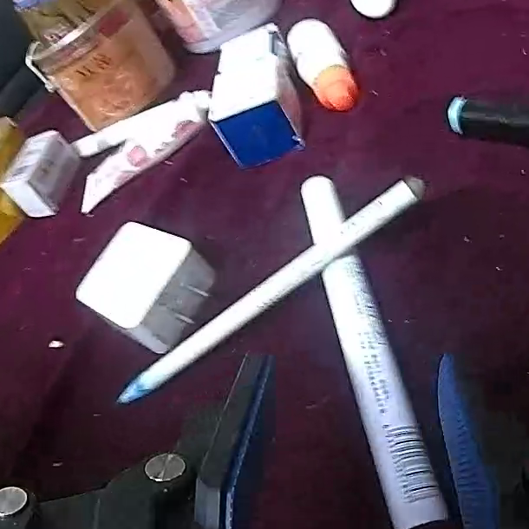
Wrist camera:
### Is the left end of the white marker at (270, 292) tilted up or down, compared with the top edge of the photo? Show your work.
Ends: left (119, 402); right (422, 181)
Result: down

